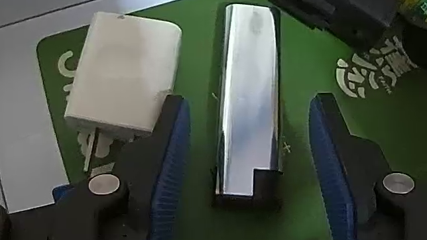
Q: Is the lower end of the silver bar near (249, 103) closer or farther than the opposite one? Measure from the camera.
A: Closer.
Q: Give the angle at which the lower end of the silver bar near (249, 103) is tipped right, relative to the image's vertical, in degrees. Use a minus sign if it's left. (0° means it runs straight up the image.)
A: -2
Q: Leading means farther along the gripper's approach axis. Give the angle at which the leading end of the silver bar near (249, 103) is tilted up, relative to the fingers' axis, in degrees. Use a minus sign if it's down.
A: 37
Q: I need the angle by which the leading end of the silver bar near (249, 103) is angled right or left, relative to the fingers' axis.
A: Right by 3°.
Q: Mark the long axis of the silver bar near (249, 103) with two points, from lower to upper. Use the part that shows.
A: (245, 201) and (252, 4)
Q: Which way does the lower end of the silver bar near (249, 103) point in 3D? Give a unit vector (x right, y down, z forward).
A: x=-0.07, y=0.93, z=-0.36
